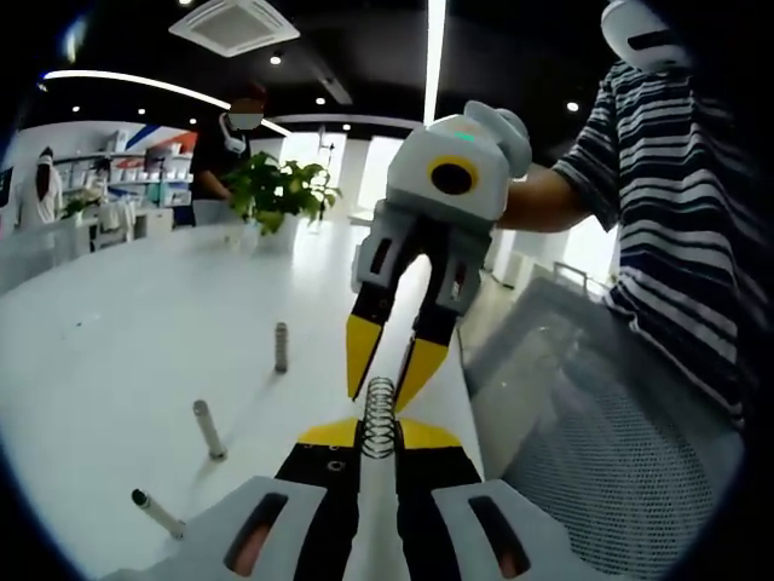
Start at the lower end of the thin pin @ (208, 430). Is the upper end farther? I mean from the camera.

no

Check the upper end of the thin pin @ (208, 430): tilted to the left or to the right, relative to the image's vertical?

left

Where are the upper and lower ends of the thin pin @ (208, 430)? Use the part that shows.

(198, 400) and (221, 459)

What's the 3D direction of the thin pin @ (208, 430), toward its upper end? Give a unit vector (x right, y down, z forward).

(0.22, -0.92, -0.33)

